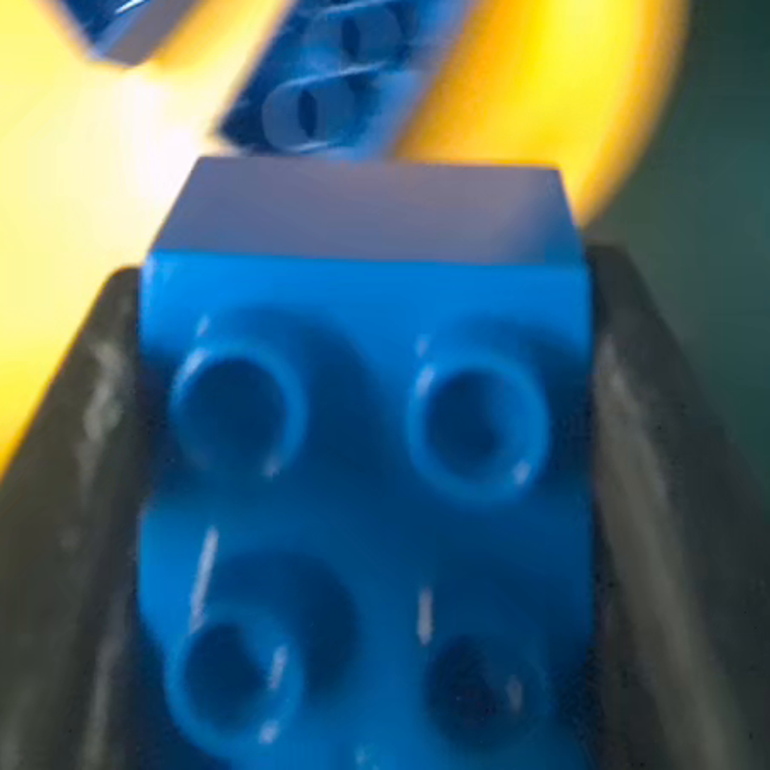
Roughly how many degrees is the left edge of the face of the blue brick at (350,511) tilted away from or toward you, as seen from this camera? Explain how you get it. Normal (right, down, forward): [0.03, 0.37, -0.93]
Result: 0°
